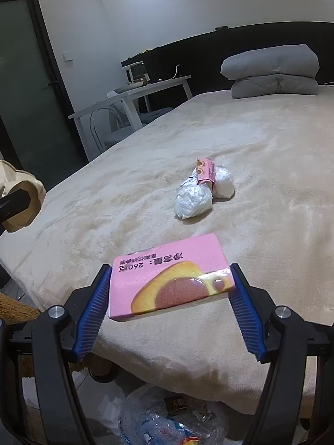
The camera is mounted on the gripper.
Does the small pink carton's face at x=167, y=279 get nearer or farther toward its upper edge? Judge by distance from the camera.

Farther.

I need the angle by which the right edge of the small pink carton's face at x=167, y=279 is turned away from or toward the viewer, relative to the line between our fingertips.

Toward the viewer by 11°.

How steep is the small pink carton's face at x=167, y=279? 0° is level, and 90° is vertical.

8°.

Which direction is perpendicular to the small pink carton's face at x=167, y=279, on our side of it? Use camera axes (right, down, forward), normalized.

[-0.19, -0.72, -0.67]

